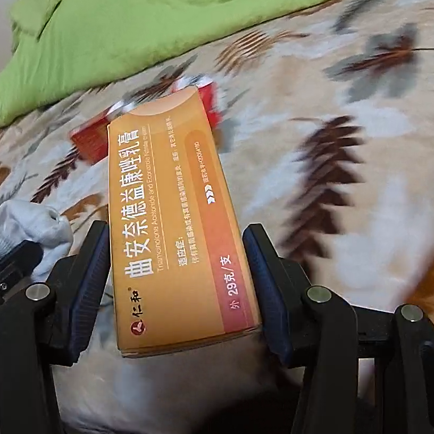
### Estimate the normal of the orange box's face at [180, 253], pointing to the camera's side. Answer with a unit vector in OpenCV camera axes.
x=-0.11, y=-0.49, z=-0.86

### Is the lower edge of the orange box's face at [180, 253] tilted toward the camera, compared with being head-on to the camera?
Yes.

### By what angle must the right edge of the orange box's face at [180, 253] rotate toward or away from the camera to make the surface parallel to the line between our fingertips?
Turn it 12 degrees away from the camera.

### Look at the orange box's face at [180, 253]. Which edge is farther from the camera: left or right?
The left edge.

